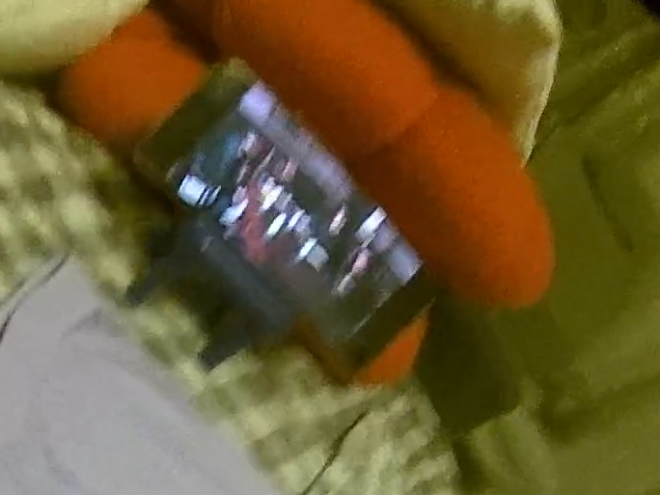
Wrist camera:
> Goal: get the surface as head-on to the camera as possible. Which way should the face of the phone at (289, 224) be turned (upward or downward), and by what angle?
Turn it 3° upward.
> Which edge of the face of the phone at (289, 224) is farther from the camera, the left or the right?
The right edge.
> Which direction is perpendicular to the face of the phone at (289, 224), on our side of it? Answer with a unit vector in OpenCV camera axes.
(0.40, 0.08, -0.91)
